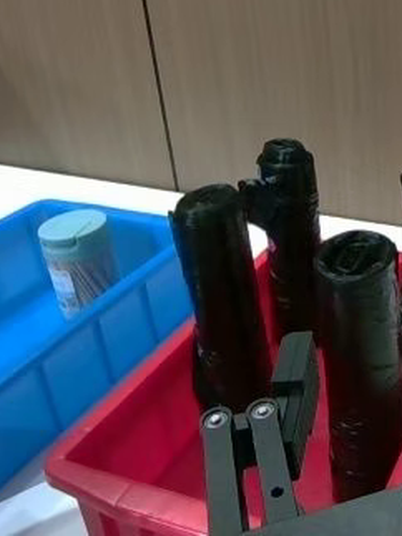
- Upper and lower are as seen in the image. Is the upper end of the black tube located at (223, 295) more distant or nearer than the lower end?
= Nearer.
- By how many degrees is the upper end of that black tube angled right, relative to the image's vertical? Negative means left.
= -7
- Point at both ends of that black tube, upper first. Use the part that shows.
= (209, 185) and (238, 411)
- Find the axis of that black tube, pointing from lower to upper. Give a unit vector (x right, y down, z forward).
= [-0.14, -0.88, -0.45]
